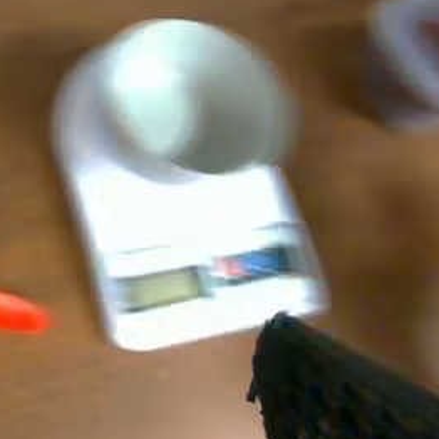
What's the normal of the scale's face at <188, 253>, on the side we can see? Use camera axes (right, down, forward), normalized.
(0.52, -0.24, -0.82)
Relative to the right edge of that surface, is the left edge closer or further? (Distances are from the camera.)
closer
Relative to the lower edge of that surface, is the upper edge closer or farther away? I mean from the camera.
farther away
